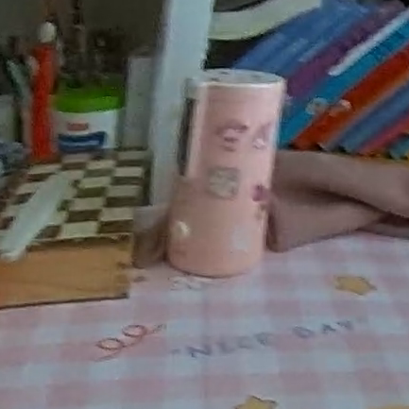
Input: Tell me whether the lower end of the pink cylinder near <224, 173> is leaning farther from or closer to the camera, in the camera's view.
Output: farther
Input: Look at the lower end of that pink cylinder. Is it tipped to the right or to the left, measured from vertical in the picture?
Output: left
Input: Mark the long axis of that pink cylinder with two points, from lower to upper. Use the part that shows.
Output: <211, 276> and <241, 70>
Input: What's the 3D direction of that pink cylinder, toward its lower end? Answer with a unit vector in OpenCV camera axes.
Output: x=-0.07, y=0.94, z=0.33
